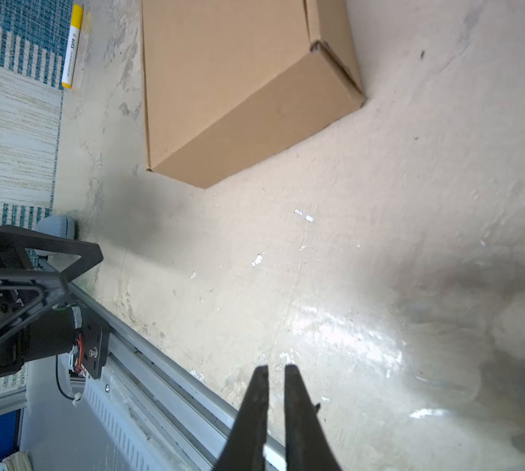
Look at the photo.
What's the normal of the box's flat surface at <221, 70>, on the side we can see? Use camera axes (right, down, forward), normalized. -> x=-0.65, y=-0.05, z=-0.76
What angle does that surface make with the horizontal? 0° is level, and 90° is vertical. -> 0°
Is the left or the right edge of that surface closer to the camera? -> Right
